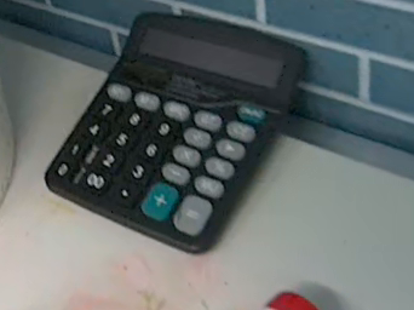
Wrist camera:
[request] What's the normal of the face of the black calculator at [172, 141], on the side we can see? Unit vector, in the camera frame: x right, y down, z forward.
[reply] [-0.16, -0.56, -0.81]
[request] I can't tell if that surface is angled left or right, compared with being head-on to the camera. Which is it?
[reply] Left.
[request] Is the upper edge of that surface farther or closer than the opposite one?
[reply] Farther.
